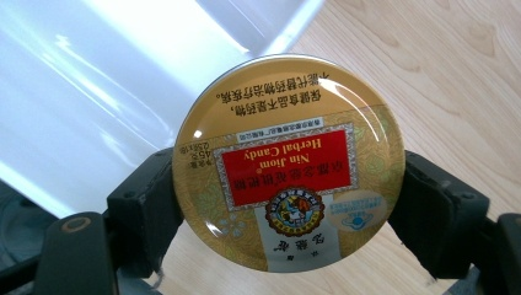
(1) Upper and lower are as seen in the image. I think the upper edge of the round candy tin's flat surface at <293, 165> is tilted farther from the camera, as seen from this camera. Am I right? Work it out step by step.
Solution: Normal (right, down, forward): (0.01, 0.25, -0.97)
Result: no
